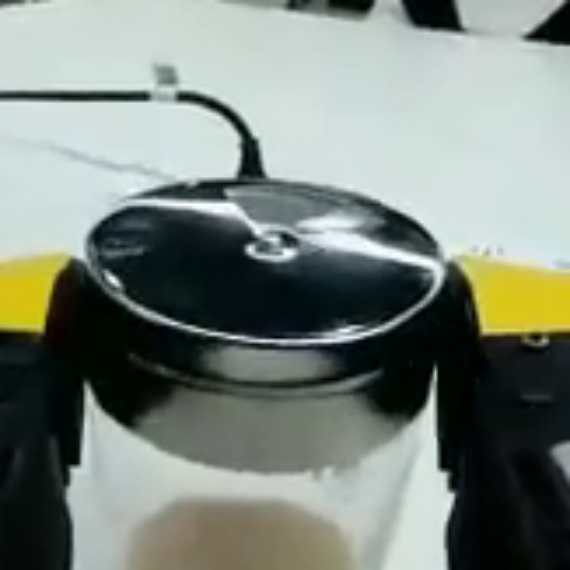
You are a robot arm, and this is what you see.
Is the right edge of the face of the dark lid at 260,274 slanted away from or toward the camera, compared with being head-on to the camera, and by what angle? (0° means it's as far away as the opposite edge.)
6° away
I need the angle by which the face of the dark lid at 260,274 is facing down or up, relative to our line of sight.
54° up
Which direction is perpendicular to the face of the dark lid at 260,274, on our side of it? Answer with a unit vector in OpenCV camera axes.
[0.07, -0.80, -0.60]
